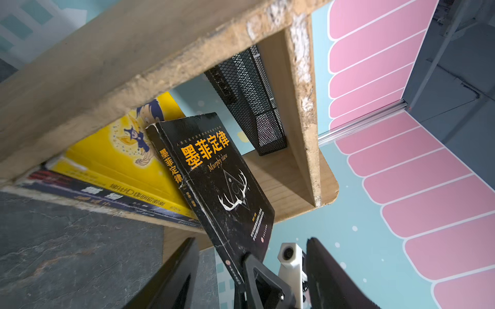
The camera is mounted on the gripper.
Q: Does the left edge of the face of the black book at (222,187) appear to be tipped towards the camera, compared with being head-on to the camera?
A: Yes
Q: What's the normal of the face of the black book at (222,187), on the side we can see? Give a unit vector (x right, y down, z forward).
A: x=0.80, y=-0.44, z=-0.42
